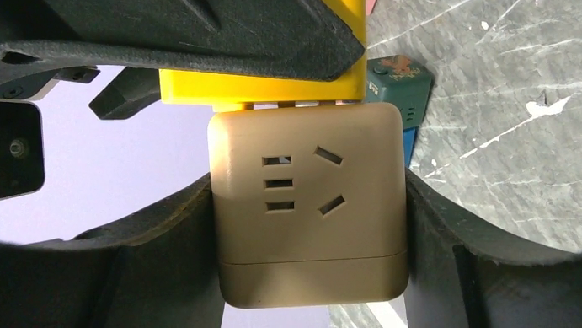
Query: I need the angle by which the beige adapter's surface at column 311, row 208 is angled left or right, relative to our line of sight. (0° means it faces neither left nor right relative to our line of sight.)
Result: 4° left
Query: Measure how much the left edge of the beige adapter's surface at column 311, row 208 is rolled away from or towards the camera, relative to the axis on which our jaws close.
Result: 0°
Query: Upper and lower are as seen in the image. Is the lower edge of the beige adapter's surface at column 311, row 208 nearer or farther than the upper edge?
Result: Farther
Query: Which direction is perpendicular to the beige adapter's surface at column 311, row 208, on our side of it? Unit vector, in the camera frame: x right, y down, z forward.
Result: (-0.13, 0.16, -0.98)
